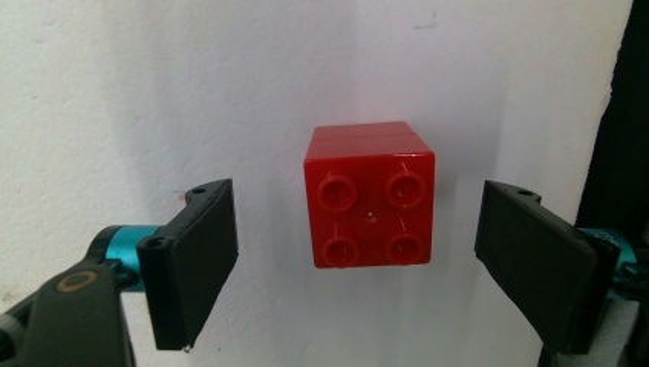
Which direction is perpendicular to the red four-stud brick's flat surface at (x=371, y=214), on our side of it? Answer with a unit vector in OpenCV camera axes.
[-0.04, 0.35, -0.93]
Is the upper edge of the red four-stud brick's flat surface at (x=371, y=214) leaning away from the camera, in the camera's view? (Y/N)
N
